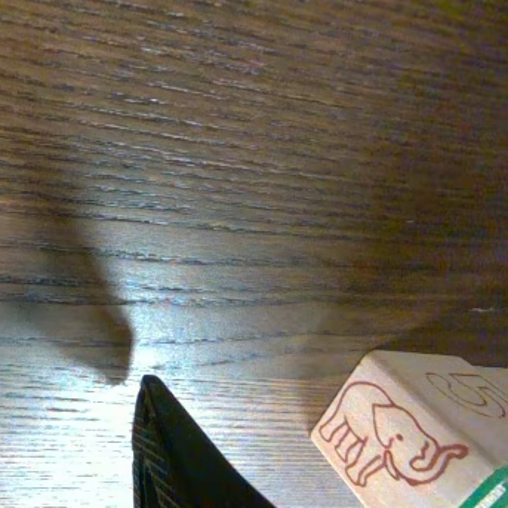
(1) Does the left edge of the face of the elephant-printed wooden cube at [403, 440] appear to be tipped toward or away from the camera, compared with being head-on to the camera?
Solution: Away from the camera.
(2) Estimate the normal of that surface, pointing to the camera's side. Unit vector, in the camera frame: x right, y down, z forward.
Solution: [-0.78, -0.08, -0.61]
